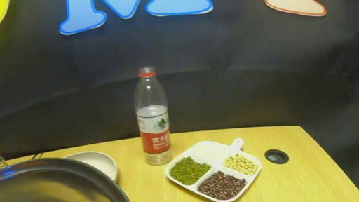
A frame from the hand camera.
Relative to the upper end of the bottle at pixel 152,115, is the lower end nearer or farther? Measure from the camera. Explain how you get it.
Ends: lower 158,165; upper 146,66
Axis, upper to lower (right, down, forward): [0.05, 0.98, 0.17]
Result: Farther.
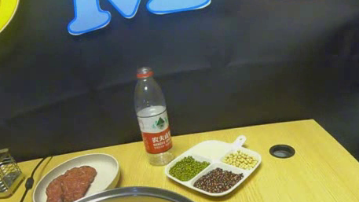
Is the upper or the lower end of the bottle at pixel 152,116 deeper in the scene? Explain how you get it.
Ends: upper 142,67; lower 163,165
Axis, lower to upper (right, down, forward): [-0.15, -0.98, -0.12]
Result: The lower end.
